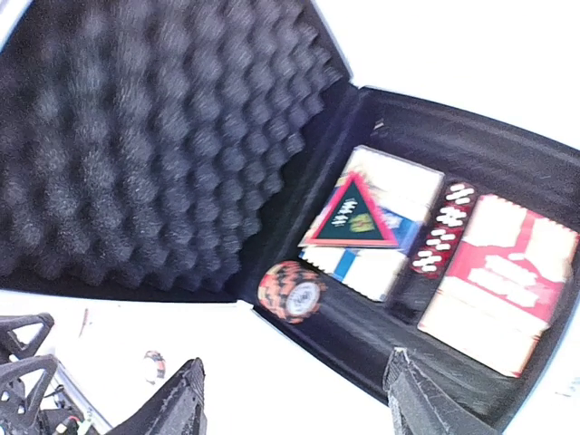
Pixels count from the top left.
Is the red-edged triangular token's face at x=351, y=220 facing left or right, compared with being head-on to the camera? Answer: left
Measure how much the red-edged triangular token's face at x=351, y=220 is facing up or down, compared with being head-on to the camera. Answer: 15 degrees up
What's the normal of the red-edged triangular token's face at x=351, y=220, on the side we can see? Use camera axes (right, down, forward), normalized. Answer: [-0.49, -0.26, -0.83]
